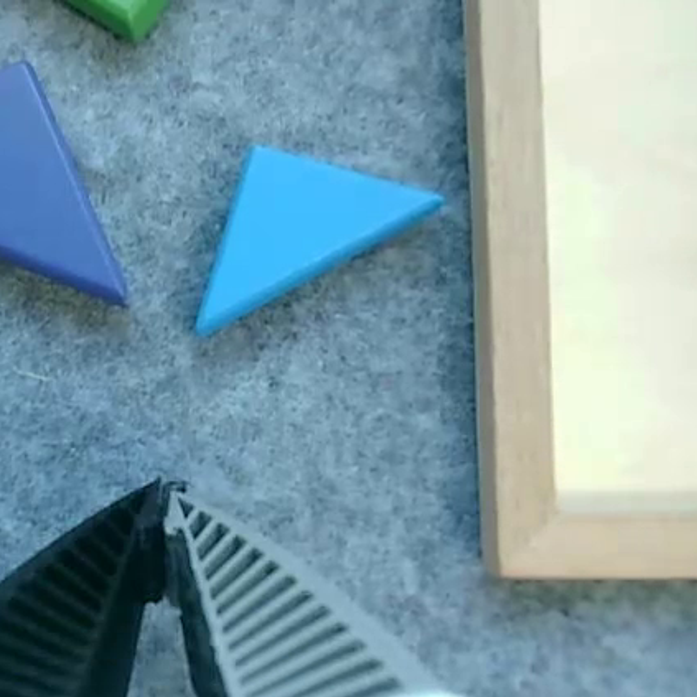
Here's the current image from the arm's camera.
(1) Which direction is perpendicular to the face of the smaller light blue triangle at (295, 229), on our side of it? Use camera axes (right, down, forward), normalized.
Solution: (0.14, -0.10, -0.99)
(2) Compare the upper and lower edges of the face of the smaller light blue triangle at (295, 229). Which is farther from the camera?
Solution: the upper edge
